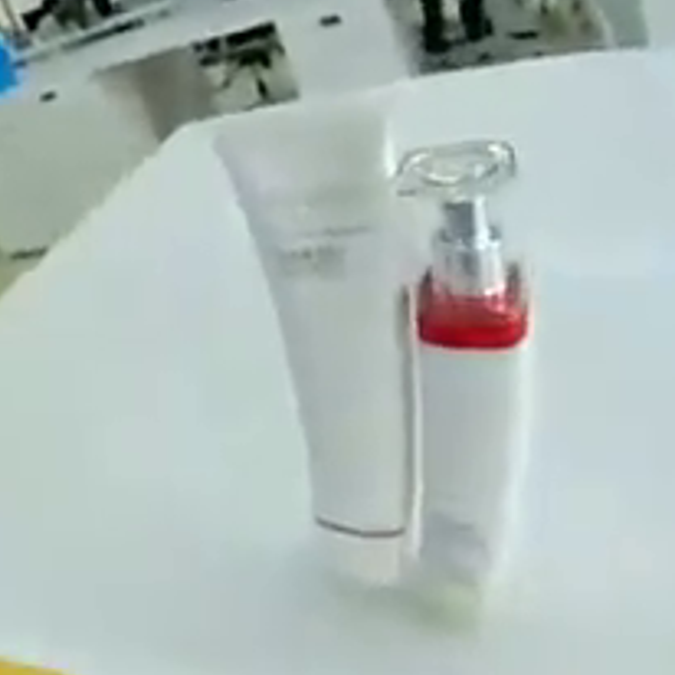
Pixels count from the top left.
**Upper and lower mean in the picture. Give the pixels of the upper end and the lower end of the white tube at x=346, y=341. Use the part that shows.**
x=291, y=103 and x=362, y=585

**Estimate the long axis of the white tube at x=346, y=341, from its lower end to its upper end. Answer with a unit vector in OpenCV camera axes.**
(-0.15, -0.87, -0.47)

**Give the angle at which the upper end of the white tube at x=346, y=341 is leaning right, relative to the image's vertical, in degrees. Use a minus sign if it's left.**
-8

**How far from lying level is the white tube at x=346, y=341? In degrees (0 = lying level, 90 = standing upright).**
87°

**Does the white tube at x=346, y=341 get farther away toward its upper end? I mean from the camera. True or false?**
false

